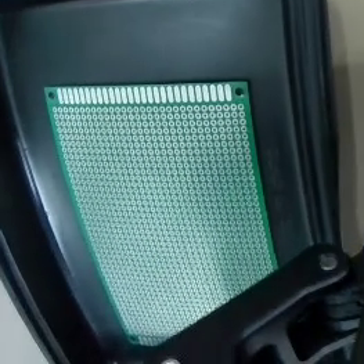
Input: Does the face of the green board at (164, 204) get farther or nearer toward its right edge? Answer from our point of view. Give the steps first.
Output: Normal (right, down, forward): [-0.28, 0.47, -0.84]
Result: Nearer
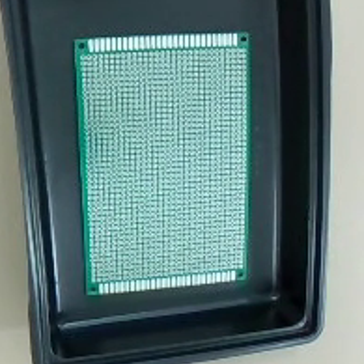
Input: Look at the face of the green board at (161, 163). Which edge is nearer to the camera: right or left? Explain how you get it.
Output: Normal (right, down, forward): [0.27, 0.24, -0.93]
Result: The left edge
